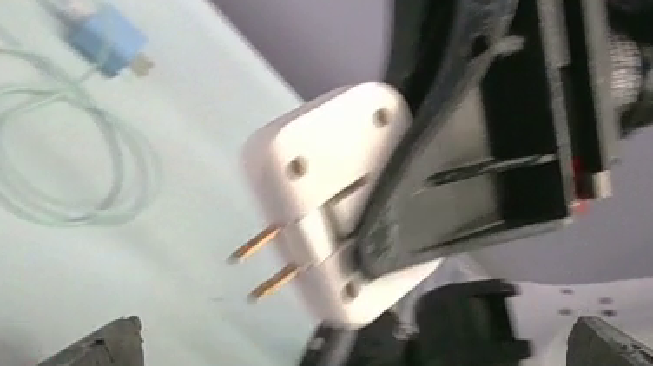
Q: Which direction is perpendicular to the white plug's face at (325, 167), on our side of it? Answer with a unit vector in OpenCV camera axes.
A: [0.60, -0.07, -0.80]
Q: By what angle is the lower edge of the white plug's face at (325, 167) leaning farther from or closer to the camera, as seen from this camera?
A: Closer to the camera by 6°
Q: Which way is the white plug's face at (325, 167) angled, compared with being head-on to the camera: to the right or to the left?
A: To the right
